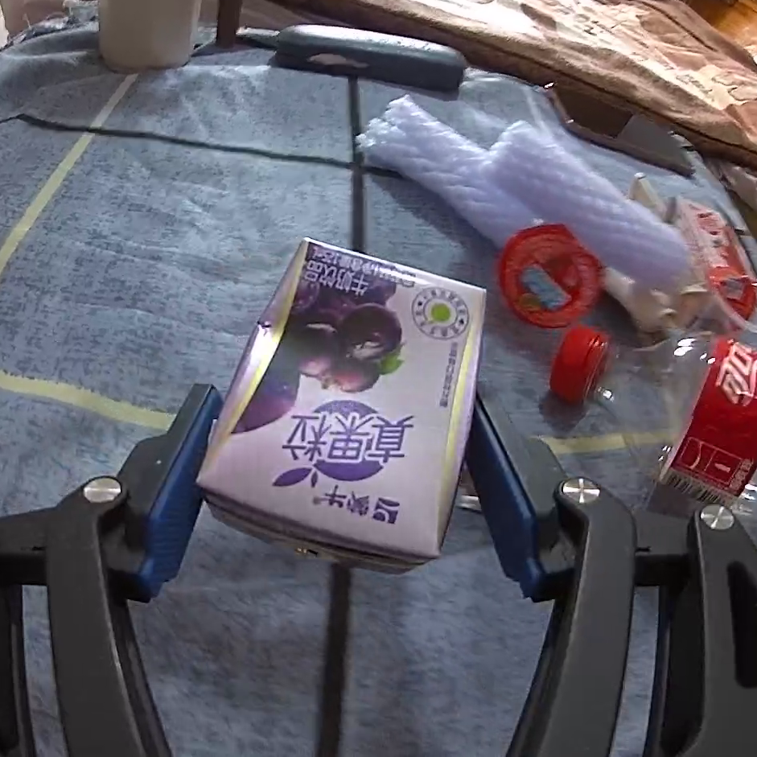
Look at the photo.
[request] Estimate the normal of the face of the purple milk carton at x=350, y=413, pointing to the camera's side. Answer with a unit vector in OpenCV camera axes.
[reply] (0.15, -0.47, -0.87)
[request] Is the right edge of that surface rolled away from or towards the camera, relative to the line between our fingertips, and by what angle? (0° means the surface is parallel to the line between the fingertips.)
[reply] Away by 4 degrees
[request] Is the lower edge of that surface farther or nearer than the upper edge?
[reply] Nearer
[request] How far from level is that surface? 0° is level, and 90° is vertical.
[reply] 7 degrees
